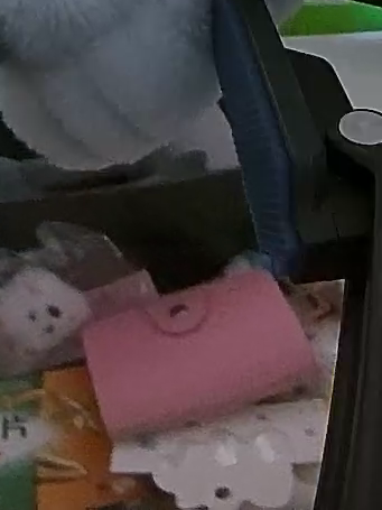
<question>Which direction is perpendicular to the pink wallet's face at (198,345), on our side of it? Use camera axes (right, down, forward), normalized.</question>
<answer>(-0.14, -0.58, -0.81)</answer>
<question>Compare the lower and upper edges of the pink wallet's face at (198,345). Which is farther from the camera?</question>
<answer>upper</answer>
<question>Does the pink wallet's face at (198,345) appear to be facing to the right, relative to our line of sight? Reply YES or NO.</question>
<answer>NO</answer>
